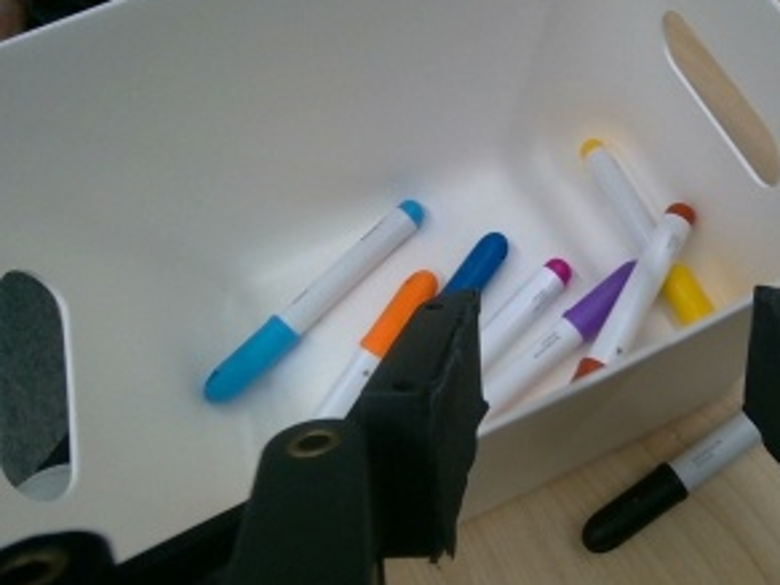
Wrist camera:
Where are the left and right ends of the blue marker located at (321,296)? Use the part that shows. (208,398) and (421,207)
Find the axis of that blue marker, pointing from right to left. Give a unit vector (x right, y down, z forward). [-0.71, 0.69, -0.13]
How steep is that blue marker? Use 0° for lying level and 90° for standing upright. 3°
